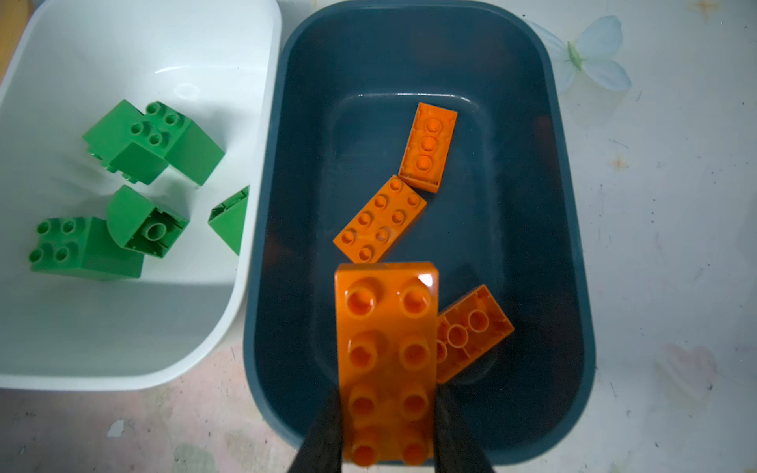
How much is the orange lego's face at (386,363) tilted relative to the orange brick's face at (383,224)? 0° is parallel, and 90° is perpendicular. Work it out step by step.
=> Normal (right, down, forward): [0.01, 0.03, -1.00]
Other normal: [-0.05, -0.27, -0.96]
Result: 18°
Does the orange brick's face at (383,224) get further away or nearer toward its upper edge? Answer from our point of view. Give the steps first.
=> Normal (right, down, forward): [-0.05, -0.27, -0.96]
Result: further away
